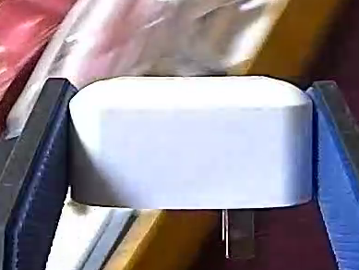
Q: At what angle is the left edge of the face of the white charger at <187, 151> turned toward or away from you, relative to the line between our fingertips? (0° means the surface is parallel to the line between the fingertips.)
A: 0 degrees
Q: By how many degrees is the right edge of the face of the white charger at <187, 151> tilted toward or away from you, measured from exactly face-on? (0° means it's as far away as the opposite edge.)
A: 0 degrees
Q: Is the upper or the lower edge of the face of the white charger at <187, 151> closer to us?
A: the upper edge
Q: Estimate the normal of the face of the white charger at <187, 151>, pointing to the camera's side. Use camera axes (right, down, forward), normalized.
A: (-0.02, 0.21, -0.98)
